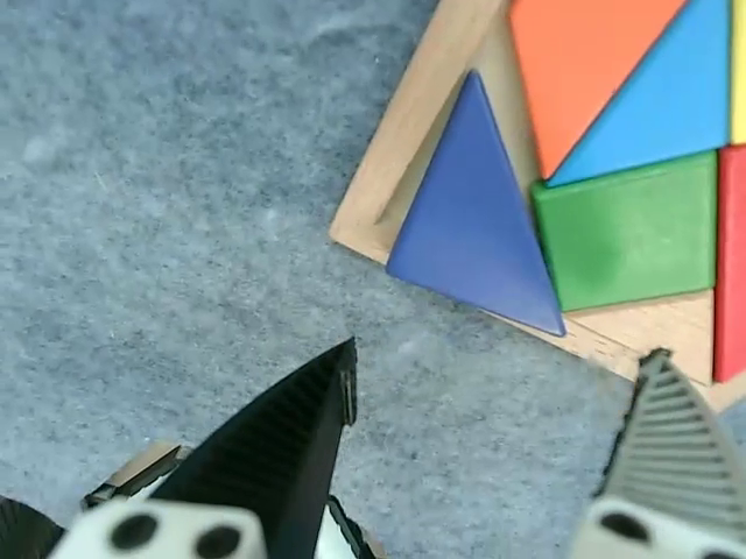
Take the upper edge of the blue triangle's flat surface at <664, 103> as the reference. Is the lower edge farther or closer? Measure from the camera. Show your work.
Normal (right, down, forward): x=-0.12, y=0.56, z=-0.82
Result: farther
